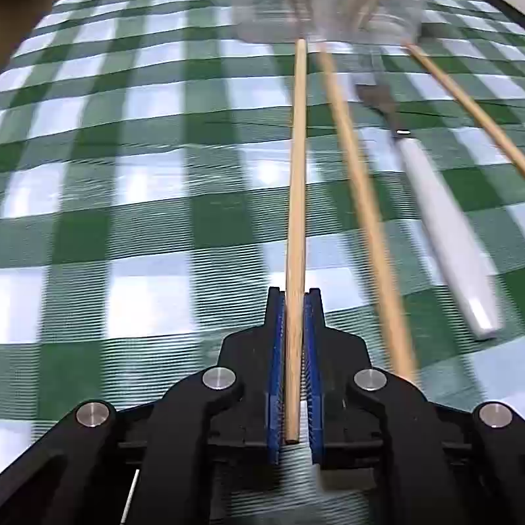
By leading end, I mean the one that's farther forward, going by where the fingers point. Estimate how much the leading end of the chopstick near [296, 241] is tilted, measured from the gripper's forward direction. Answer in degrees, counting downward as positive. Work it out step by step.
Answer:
Ends: upper [301, 39]; lower [291, 443]
Axis, lower to upper (right, down, forward): (0.07, -0.81, 0.58)
Fingers: (0.07, -0.41, 0.91)
Result: -29
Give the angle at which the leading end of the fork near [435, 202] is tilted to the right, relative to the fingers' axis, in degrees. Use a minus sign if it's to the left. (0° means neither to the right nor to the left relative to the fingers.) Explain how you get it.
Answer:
Ends: upper [367, 73]; lower [493, 335]
Axis, lower to upper (right, down, forward): (-0.06, -0.80, 0.60)
Fingers: (0.07, -0.41, 0.91)
Result: -7
